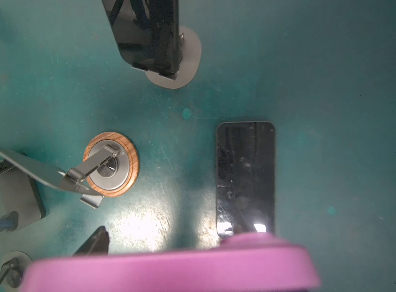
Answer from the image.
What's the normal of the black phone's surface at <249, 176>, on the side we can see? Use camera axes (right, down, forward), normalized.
x=-0.04, y=0.02, z=-1.00
